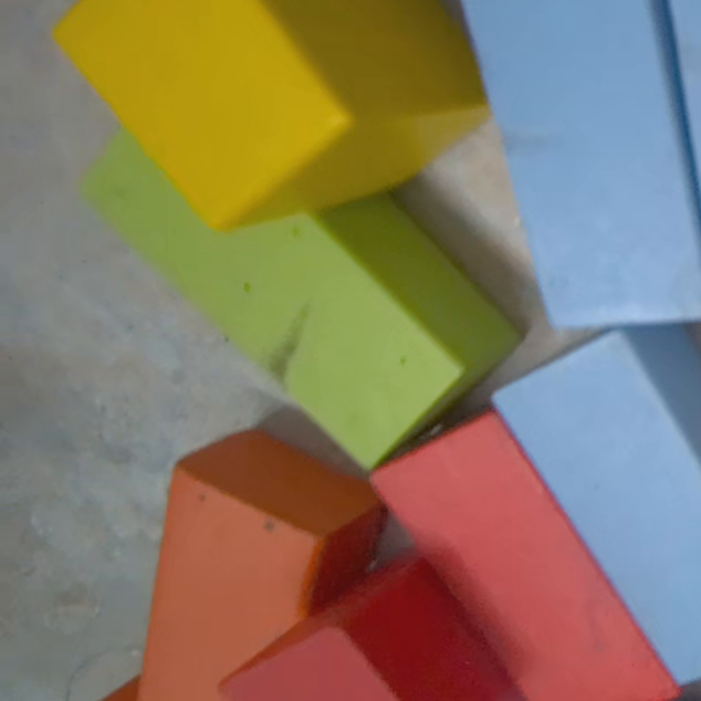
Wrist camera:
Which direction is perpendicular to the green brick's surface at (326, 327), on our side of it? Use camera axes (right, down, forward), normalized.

[-0.68, 0.34, -0.65]

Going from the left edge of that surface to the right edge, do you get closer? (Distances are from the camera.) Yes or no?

yes

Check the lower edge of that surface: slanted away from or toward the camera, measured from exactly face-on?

away

